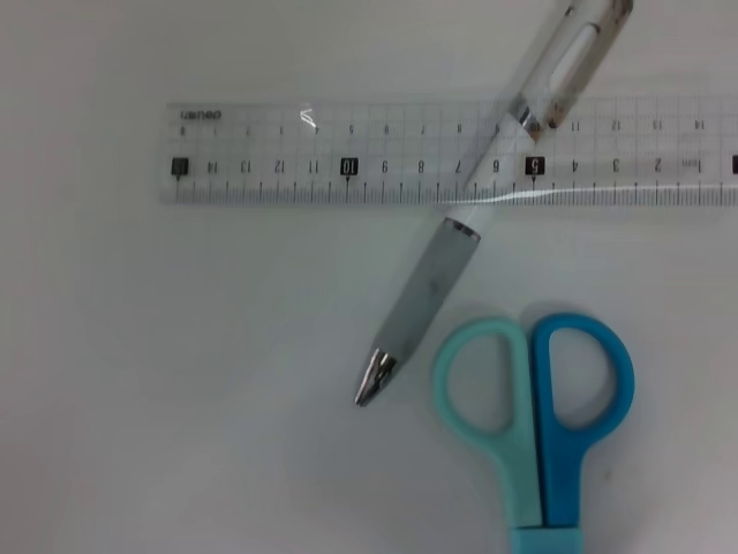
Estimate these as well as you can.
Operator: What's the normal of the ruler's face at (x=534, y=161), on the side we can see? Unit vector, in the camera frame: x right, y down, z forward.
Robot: x=-0.22, y=-0.19, z=-0.96
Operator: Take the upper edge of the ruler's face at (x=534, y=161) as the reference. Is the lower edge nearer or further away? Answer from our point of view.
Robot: Nearer.
